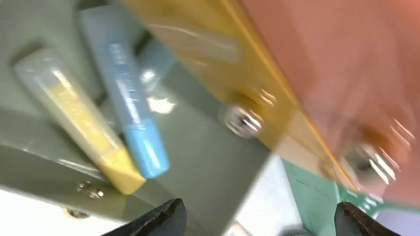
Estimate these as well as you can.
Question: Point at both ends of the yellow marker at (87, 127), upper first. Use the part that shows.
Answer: (29, 54) and (136, 189)

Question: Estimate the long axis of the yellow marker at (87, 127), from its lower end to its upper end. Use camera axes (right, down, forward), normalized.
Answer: x=-0.42, y=-0.81, z=-0.41

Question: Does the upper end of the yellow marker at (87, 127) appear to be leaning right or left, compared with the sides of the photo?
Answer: left

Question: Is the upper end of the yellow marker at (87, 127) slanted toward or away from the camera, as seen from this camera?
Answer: toward

